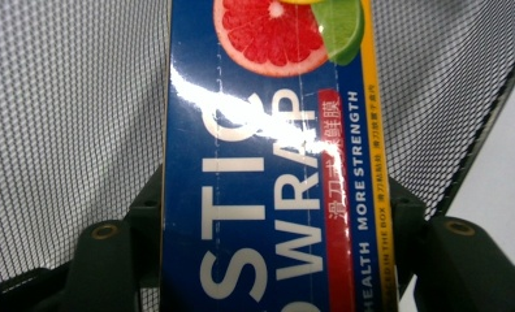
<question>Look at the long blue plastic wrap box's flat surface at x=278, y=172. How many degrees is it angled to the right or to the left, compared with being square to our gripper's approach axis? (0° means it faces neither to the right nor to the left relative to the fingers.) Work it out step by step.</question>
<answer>Normal (right, down, forward): (0.04, -0.17, -0.98)
Fingers: (-0.06, -0.31, 0.95)
Result: 2° left</answer>
